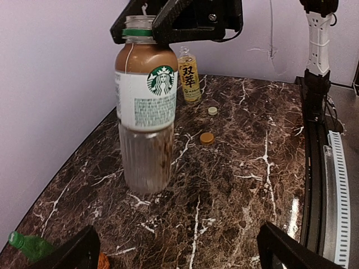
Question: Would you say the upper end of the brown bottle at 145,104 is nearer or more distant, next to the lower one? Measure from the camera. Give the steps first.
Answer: Ends: upper 144,15; lower 150,192
Axis, lower to upper (right, down, forward): [0.04, -0.88, -0.47]
Result: nearer

